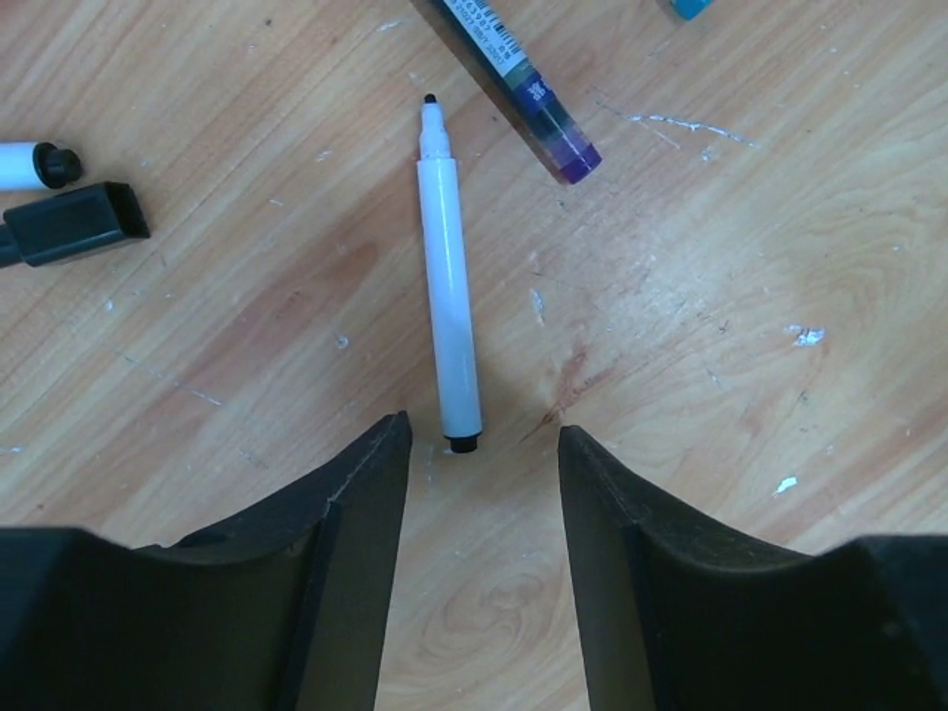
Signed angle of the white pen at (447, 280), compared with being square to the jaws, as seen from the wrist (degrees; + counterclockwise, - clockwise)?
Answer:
8
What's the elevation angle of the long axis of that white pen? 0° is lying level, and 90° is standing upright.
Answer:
1 deg
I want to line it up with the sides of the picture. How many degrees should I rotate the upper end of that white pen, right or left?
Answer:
turn it 6 deg right
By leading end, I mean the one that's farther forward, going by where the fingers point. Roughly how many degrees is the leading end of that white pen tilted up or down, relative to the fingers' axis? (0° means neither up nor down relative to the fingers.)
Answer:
54 deg up
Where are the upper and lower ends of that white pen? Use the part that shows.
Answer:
(429, 95) and (465, 452)
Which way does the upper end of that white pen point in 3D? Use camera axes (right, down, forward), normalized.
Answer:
x=-0.09, y=-0.97, z=-0.23
